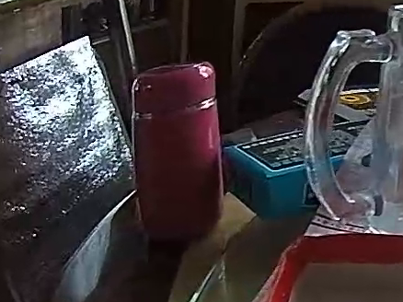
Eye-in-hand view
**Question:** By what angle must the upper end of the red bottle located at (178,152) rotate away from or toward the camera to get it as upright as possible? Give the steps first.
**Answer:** Ends: upper (177,63); lower (185,241)
Axis, lower to upper (right, down, forward): (-0.10, -0.98, -0.19)
Up: (-0.11, -0.94, -0.31)
Result: Turn it toward the camera by 7°.

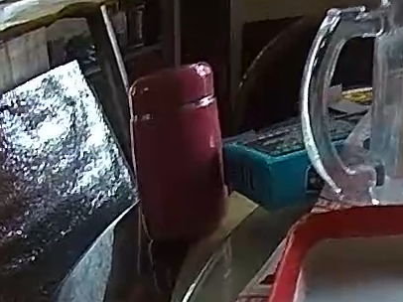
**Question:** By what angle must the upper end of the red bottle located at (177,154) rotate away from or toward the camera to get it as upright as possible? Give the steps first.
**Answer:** Ends: upper (172,67); lower (187,240)
Axis, lower to upper (right, down, forward): (-0.15, -0.98, -0.14)
Up: (-0.17, -0.95, -0.26)
Result: Turn it toward the camera by 7°.

